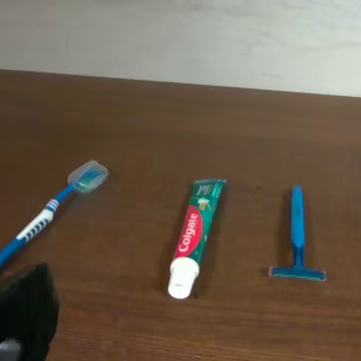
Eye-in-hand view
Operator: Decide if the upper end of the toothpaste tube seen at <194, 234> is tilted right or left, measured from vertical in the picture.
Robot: right
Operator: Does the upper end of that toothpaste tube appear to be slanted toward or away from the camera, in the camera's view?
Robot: away
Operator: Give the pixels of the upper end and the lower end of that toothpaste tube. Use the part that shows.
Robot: <211, 176> and <175, 297>
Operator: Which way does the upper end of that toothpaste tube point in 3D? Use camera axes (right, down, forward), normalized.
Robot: (0.22, -0.54, 0.81)
